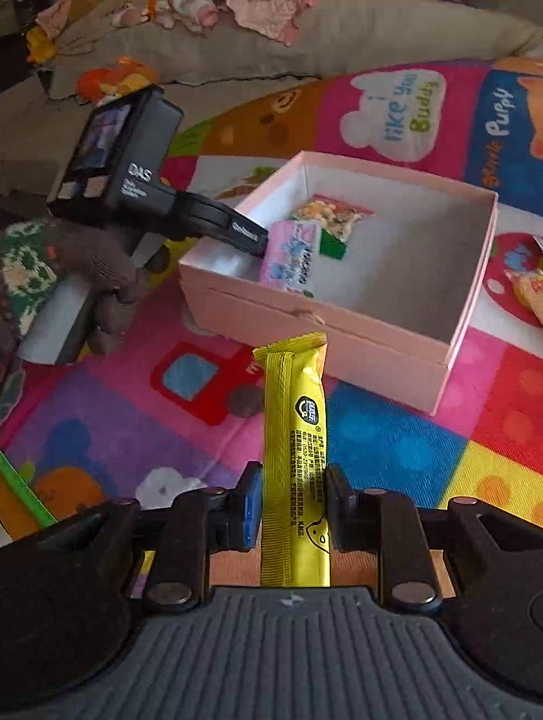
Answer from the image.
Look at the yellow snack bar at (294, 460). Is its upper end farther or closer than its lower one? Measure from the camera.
farther
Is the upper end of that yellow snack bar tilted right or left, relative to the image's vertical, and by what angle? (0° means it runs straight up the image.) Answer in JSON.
{"direction": "left", "degrees": 1}
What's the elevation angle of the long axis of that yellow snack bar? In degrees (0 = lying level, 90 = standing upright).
7 degrees
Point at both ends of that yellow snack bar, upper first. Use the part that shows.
(291, 332) and (296, 587)
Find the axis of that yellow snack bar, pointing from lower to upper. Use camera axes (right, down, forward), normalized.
[0.01, -0.88, 0.48]
